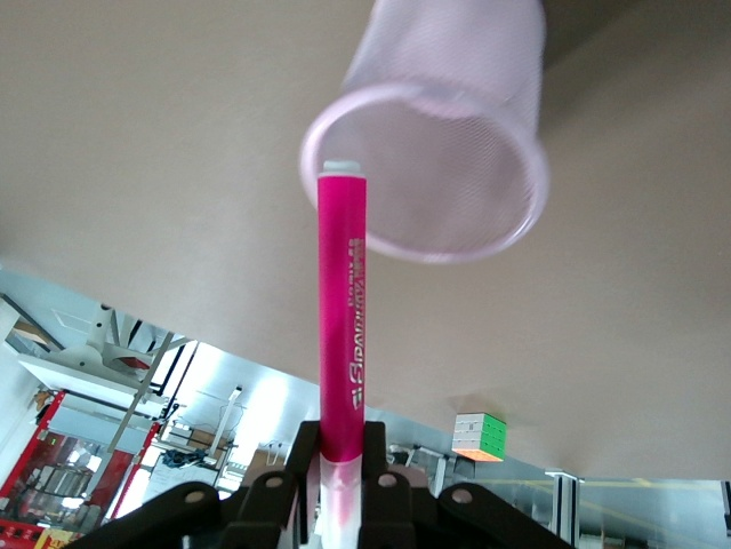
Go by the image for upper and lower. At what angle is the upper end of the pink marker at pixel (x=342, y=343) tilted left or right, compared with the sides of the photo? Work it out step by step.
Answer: Ends: upper (x=344, y=161); lower (x=341, y=547)
Result: 1 degree right
